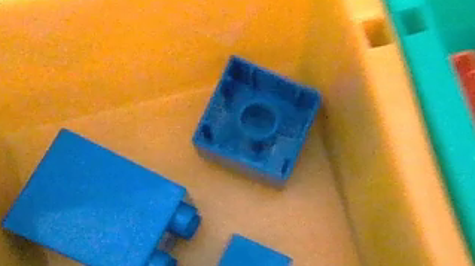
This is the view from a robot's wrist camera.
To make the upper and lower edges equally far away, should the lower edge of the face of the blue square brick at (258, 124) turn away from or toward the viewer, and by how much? turn it 14° away from the viewer
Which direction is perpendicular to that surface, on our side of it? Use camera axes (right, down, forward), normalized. [0.07, -0.23, -0.97]
